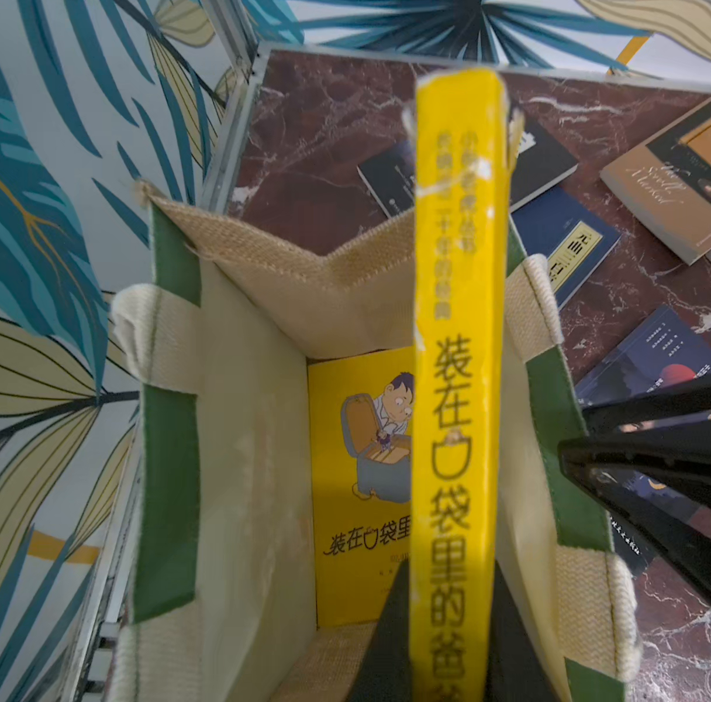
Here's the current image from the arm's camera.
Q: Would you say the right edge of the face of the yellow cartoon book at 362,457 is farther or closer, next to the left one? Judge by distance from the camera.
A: Closer
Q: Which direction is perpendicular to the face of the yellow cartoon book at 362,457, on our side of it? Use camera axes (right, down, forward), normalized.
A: (-0.23, -0.27, -0.93)
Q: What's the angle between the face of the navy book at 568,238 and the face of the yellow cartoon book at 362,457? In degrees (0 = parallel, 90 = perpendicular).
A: 3°
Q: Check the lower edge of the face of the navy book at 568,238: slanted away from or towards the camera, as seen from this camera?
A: Towards the camera
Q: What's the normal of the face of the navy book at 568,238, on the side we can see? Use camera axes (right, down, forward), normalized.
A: (-0.21, -0.32, -0.92)
